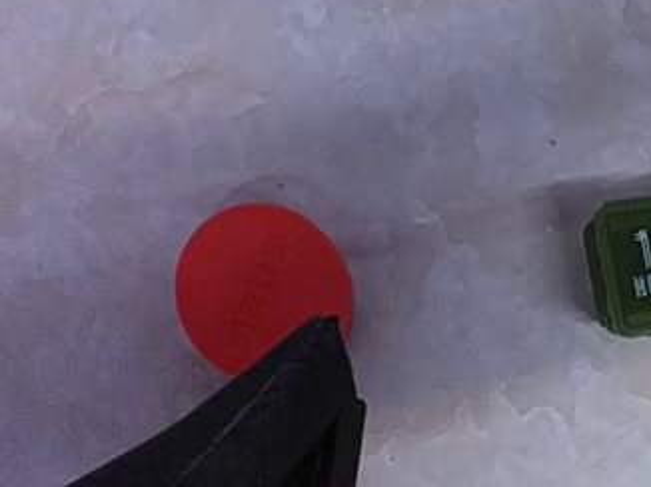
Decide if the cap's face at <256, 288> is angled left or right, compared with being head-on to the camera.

Left

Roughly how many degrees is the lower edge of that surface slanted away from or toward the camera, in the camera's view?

6 deg toward

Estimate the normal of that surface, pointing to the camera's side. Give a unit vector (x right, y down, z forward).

x=-0.08, y=-0.17, z=-0.98

